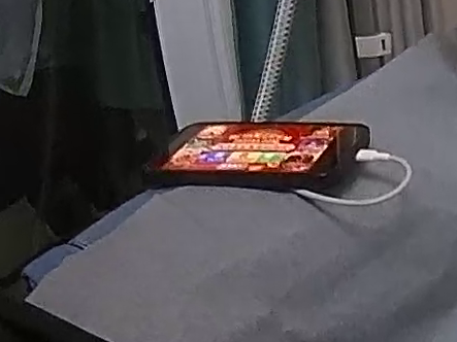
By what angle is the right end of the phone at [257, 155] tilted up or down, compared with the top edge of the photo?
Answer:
0°
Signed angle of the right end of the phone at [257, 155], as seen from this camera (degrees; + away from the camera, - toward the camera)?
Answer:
-28
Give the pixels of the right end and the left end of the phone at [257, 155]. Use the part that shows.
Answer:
[368, 158] and [147, 156]
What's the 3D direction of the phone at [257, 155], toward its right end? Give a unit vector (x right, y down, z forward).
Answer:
x=0.87, y=0.03, z=-0.50
